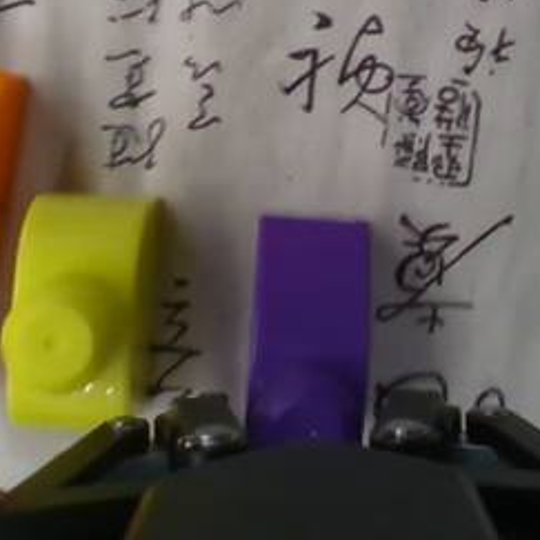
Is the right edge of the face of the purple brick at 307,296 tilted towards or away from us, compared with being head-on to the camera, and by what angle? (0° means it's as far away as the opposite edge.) 0 degrees
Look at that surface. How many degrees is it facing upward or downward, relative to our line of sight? up by 19 degrees
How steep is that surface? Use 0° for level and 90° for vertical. 28 degrees
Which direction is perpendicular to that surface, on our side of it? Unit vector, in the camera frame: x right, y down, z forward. x=-0.03, y=-0.34, z=-0.94
